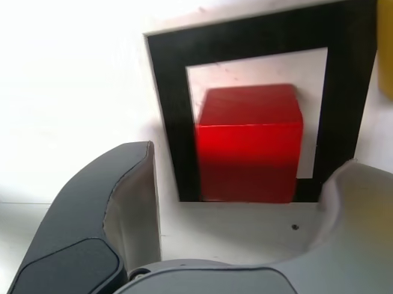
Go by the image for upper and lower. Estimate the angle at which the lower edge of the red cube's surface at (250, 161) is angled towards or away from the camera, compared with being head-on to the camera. 31 degrees away from the camera
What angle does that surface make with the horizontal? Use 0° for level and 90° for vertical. 4 degrees
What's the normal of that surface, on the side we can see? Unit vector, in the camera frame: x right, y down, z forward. x=-0.17, y=0.47, z=-0.87
